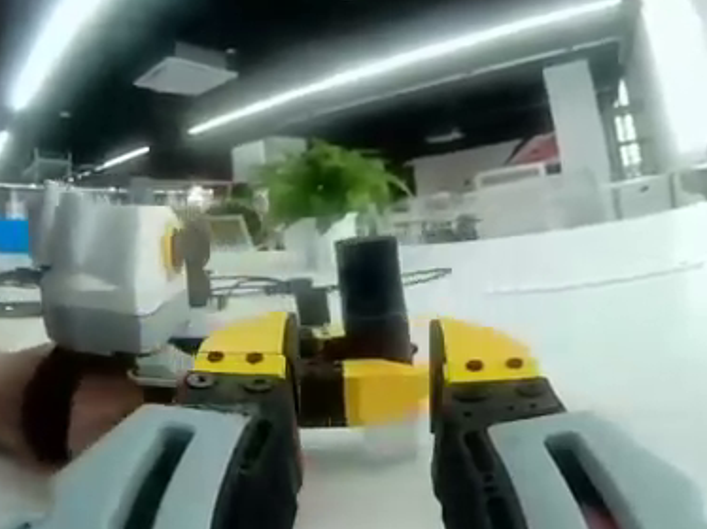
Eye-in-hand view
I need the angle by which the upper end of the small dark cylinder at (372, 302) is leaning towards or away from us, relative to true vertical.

Away by 6 degrees

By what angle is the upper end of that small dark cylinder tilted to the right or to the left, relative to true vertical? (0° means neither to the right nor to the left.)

Right by 1 degree

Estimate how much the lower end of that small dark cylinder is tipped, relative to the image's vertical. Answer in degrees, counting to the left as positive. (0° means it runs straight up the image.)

-6

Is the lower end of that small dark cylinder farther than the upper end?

Yes

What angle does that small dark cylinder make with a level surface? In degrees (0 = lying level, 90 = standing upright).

84 degrees

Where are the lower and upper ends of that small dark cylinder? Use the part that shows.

(380, 366) and (365, 236)

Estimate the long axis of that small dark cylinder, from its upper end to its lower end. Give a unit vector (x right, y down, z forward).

[0.10, 0.99, 0.08]

